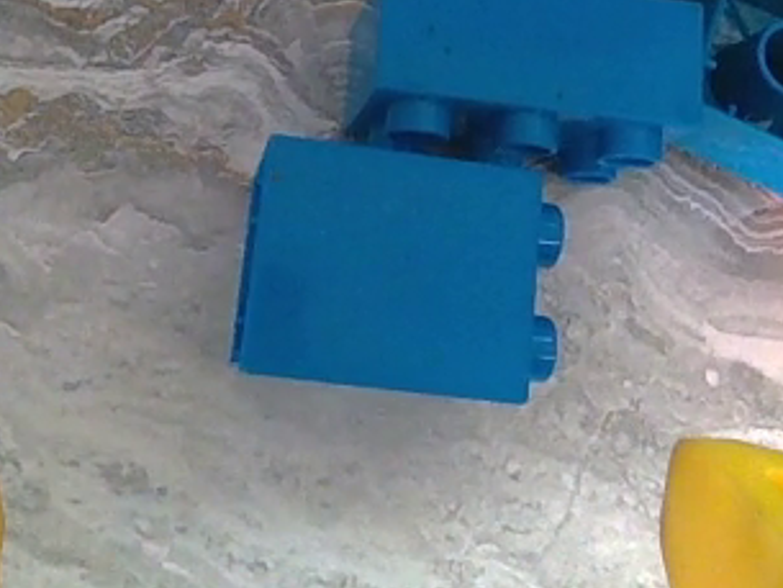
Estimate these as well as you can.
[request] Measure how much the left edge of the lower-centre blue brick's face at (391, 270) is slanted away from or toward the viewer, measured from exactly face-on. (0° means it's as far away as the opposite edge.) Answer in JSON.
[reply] {"direction": "toward", "degrees": 10}
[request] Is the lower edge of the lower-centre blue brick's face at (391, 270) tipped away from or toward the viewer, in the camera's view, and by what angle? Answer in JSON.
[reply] {"direction": "toward", "degrees": 4}
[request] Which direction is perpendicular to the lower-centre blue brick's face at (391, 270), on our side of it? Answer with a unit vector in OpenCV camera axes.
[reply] (0.18, -0.05, -0.98)
